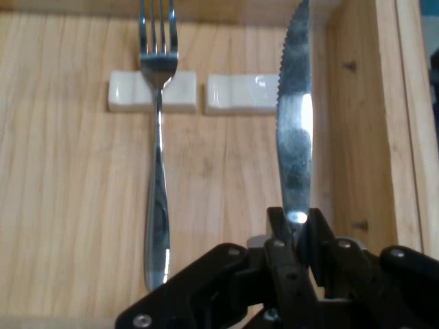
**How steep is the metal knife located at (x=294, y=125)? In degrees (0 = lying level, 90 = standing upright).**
19°.

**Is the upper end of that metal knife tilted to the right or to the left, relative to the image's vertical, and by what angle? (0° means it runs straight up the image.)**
To the right by 1°.

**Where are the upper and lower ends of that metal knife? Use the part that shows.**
(x=297, y=0) and (x=292, y=242)

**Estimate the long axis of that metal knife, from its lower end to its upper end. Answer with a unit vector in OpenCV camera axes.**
x=0.01, y=-1.00, z=-0.03

